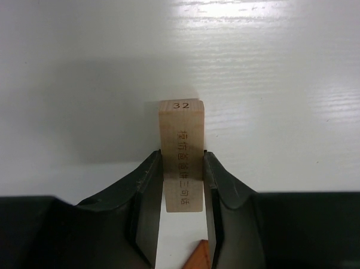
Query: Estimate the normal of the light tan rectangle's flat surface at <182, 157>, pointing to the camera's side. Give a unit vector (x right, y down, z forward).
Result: (-0.02, 0.49, -0.87)
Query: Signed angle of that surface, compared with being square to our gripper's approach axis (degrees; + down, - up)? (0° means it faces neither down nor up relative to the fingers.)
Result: -23
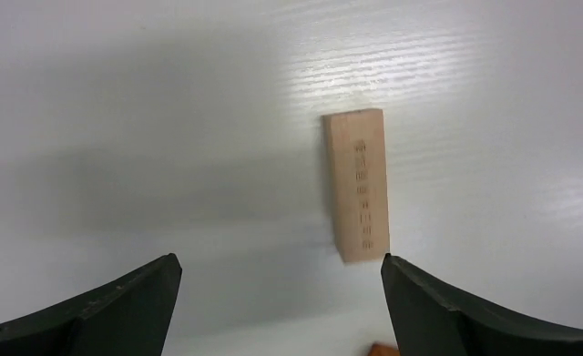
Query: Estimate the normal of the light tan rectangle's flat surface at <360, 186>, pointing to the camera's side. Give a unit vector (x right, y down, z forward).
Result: (0.09, 0.22, -0.97)
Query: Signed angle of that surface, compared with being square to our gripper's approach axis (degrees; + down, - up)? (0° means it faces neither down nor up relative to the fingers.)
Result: -31
